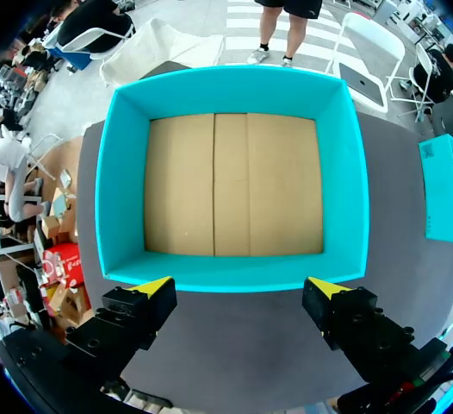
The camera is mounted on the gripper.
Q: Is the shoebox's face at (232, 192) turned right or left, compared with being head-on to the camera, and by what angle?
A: Left by 2°.
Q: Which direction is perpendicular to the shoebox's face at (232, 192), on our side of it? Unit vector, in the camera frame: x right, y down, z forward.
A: (-0.07, -0.02, -1.00)
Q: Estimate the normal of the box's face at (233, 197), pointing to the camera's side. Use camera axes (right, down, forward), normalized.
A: (-0.06, -0.02, -1.00)
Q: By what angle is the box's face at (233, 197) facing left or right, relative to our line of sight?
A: Left by 1°.
